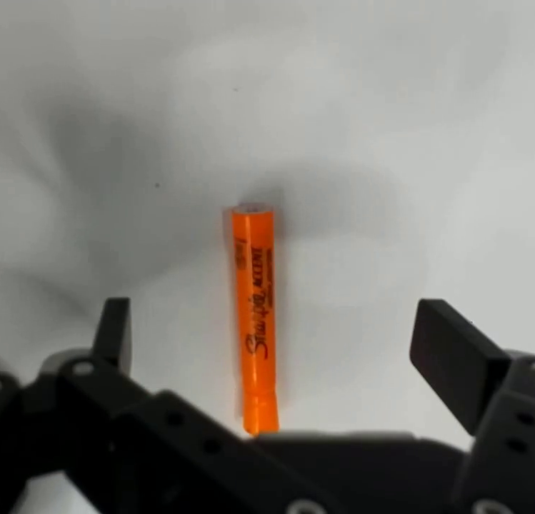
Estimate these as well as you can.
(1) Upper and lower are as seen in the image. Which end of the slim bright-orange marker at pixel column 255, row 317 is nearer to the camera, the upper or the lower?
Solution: upper
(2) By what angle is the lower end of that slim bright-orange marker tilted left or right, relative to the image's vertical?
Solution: 2° right
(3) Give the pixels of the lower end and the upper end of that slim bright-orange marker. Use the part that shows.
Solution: column 260, row 435 and column 251, row 205
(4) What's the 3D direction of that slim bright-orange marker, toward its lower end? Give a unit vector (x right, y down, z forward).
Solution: [0.02, 0.93, 0.37]
